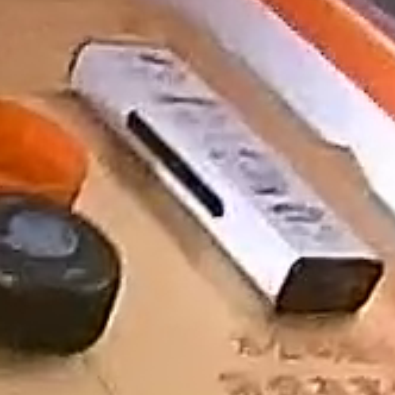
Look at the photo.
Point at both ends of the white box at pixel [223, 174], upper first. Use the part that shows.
[87, 39] and [352, 316]
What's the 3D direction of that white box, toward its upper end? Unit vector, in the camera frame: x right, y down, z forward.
(-0.54, -0.58, 0.61)
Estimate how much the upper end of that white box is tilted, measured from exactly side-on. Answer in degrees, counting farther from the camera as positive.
38
